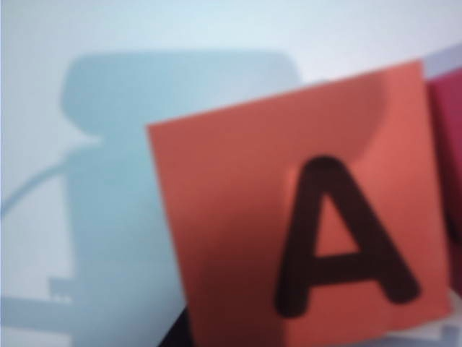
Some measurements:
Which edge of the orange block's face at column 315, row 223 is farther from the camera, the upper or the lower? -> the lower edge
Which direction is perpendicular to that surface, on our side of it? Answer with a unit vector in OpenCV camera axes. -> x=-0.09, y=0.17, z=-0.98
